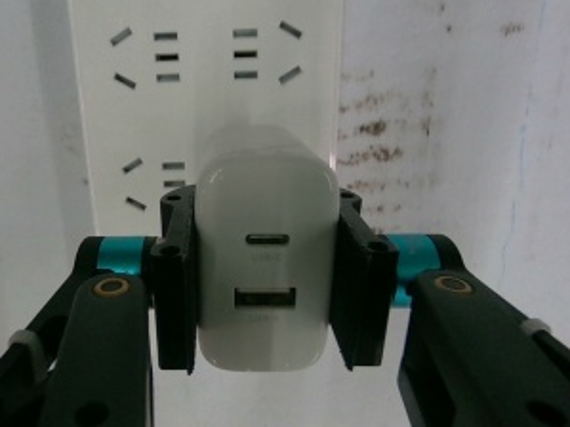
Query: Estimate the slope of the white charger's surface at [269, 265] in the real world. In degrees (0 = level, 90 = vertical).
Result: 1°.
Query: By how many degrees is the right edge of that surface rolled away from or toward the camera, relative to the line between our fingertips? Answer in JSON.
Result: {"direction": "toward", "degrees": 1}
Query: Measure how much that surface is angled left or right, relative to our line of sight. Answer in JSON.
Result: {"direction": "right", "degrees": 7}
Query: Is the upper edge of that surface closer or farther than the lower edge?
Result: Closer.
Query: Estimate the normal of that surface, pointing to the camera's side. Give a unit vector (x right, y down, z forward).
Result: [0.15, 0.32, -0.93]
